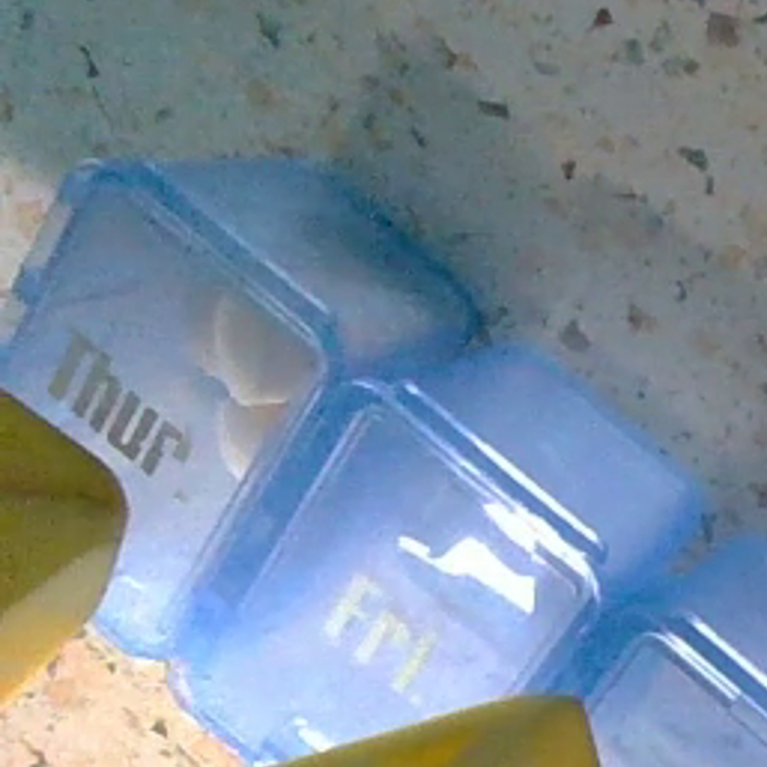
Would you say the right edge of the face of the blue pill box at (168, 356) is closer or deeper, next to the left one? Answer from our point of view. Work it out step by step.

Normal (right, down, forward): [-0.59, 0.20, -0.78]
Result: closer

